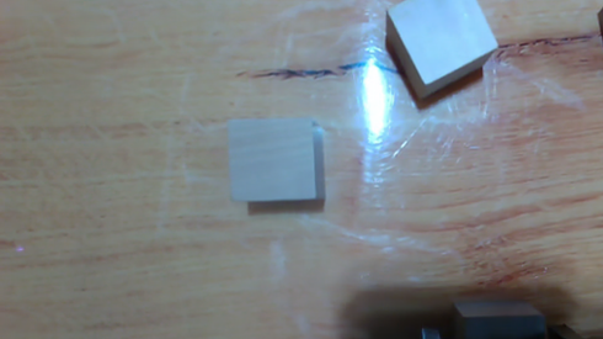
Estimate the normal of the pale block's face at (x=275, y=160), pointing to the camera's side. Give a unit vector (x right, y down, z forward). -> (-0.16, -0.05, -0.99)
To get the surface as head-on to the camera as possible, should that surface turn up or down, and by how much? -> Turn it down by 4 degrees.
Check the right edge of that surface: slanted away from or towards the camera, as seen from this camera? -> Towards.
